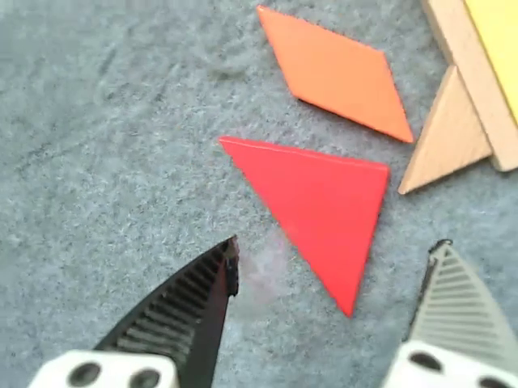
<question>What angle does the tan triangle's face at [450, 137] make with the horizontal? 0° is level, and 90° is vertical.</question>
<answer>3°</answer>
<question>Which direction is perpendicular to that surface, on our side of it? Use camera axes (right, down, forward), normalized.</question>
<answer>[-0.13, 0.23, -0.96]</answer>
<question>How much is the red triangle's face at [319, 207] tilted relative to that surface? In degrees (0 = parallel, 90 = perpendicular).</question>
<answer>4°</answer>
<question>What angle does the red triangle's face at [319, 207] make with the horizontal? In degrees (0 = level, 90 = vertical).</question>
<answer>2°</answer>
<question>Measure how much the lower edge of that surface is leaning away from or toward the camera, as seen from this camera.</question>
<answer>17° away</answer>
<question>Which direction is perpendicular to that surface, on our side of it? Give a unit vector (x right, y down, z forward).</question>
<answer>[-0.20, 0.25, -0.95]</answer>
